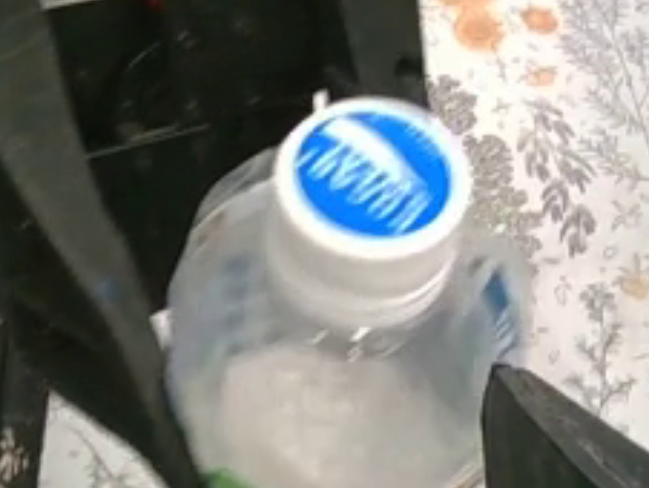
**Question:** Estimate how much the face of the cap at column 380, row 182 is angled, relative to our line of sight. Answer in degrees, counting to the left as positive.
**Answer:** -4

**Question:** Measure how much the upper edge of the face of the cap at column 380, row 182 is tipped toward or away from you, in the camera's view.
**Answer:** away from me by 33°

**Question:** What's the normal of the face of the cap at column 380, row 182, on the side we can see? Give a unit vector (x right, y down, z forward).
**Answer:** (0.02, -0.50, -0.87)

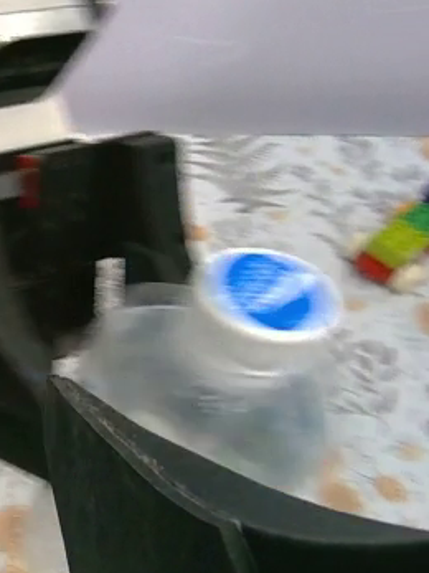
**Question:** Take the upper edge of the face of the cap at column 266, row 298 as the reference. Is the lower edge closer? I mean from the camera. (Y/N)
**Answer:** Y

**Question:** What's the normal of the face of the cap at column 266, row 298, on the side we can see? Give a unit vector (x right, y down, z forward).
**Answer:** (0.17, -0.65, -0.74)

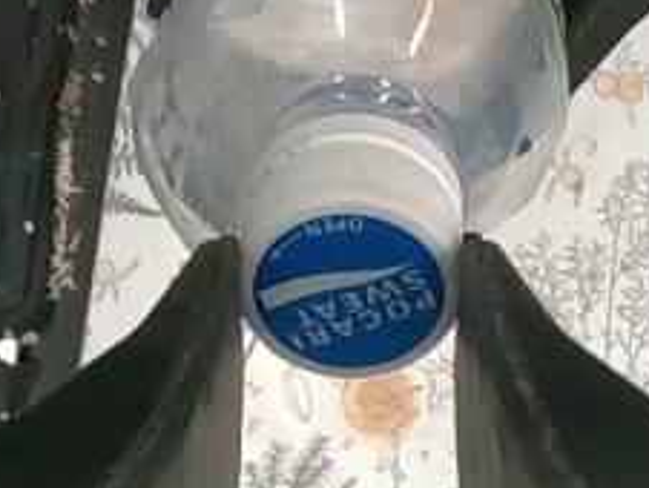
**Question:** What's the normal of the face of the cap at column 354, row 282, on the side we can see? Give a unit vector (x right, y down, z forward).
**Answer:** (0.01, 0.54, -0.84)

